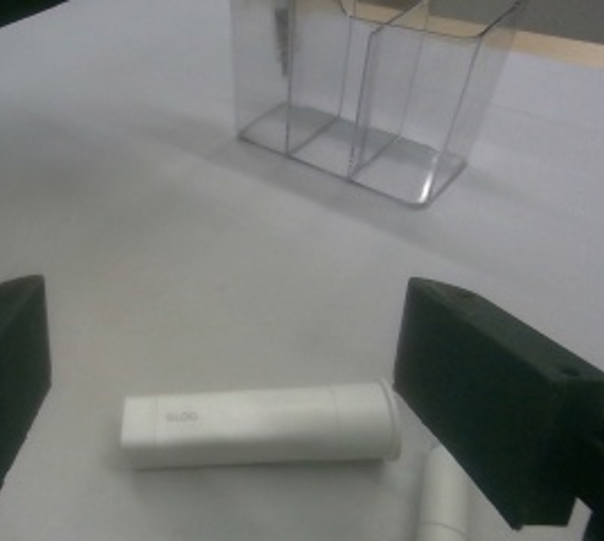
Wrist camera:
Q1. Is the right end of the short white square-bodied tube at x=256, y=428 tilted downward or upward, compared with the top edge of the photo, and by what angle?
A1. Up by 3 degrees.

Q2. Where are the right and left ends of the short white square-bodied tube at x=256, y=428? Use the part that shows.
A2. x=398, y=420 and x=122, y=435

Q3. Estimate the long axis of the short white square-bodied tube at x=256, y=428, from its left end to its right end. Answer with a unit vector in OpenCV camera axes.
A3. [0.99, -0.09, 0.13]

